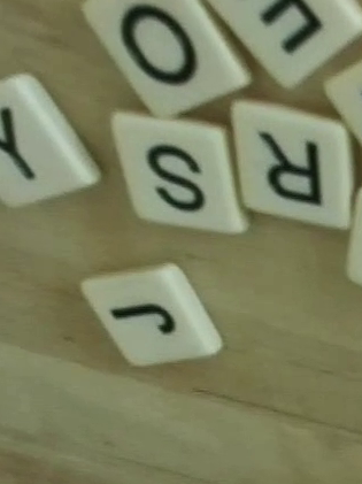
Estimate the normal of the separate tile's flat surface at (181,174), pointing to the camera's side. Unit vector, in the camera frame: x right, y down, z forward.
(-0.51, 0.41, -0.75)
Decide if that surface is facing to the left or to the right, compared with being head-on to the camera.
Left
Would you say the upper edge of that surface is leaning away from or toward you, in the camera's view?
Toward
